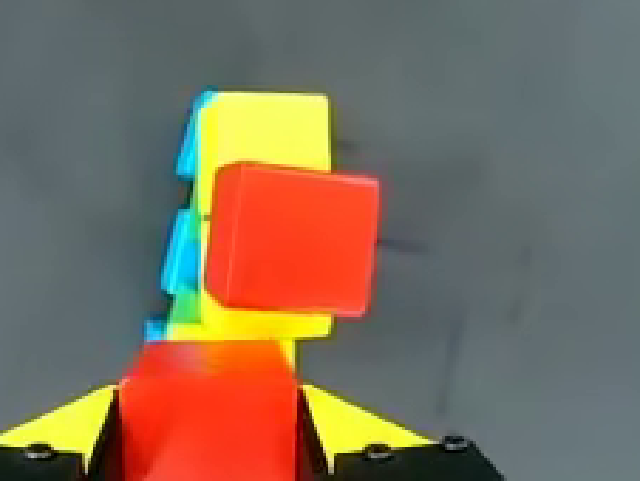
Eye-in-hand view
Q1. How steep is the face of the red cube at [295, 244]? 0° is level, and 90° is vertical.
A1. 5 deg

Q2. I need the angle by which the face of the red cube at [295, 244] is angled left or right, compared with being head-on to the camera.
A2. 13 deg right

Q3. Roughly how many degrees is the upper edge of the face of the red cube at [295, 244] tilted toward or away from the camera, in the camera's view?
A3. 6 deg toward

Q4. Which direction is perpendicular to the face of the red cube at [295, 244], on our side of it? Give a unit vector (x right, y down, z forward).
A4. x=0.27, y=0.09, z=-0.96

